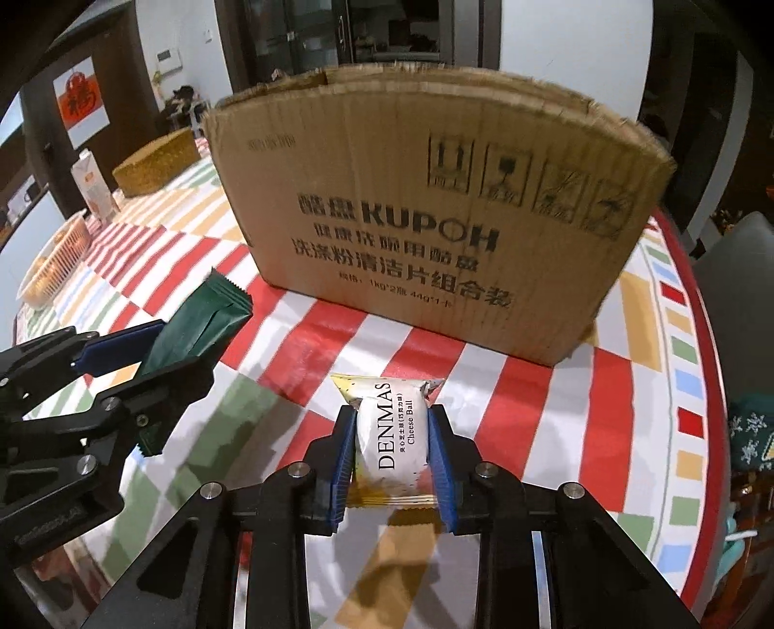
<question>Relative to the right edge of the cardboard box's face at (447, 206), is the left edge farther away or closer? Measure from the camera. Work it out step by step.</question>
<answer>Normal (right, down, forward): x=-0.38, y=0.76, z=-0.53
Result: farther away</answer>
